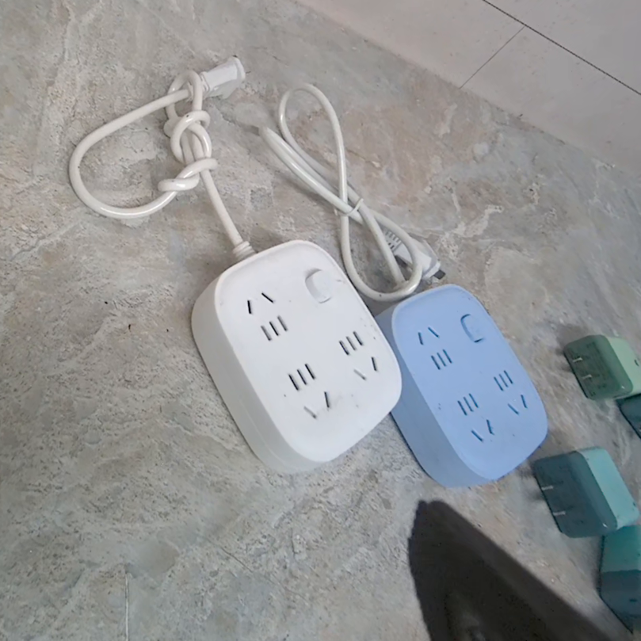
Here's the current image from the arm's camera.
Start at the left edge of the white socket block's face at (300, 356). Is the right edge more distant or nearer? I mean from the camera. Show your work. Normal (right, down, forward): (0.61, -0.39, -0.69)
Result: More distant.
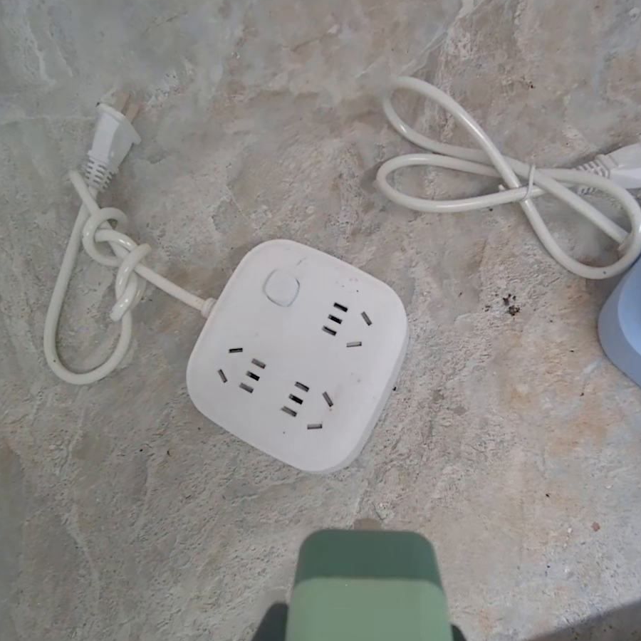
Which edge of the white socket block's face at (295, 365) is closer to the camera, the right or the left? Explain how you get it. Normal (right, down, forward): (-0.19, -0.29, -0.94)
Result: The right edge.
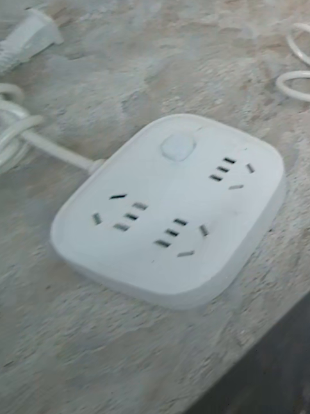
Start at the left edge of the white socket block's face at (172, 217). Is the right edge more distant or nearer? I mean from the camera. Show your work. Normal (right, down, forward): (-0.26, -0.46, -0.85)
Result: Nearer.
